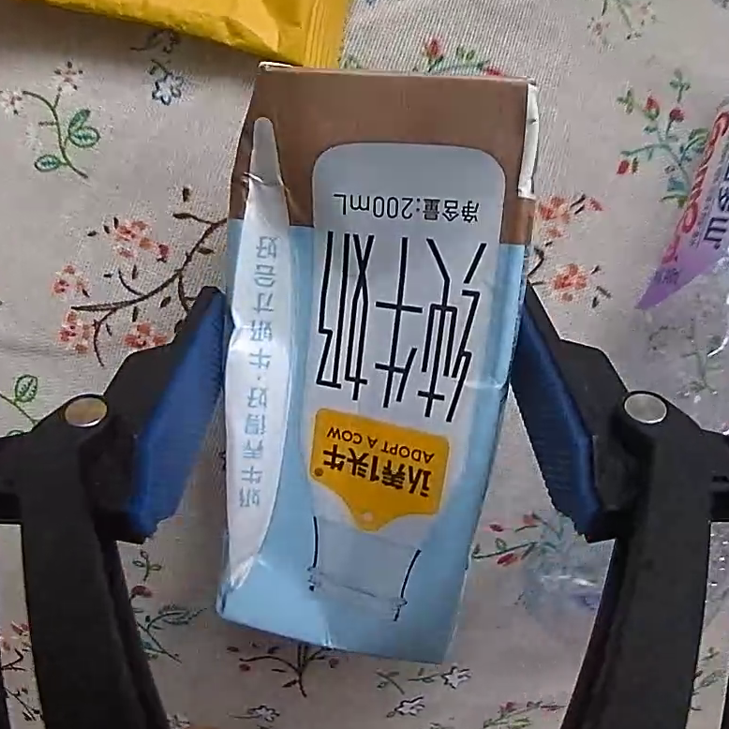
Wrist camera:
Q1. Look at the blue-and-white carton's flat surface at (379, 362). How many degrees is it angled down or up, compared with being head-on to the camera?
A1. 12° down

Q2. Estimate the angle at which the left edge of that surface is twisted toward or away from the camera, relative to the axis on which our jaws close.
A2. 17° away from the camera

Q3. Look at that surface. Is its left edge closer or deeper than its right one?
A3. Deeper

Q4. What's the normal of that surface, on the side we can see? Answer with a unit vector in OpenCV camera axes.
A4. (-0.29, 0.20, -0.94)

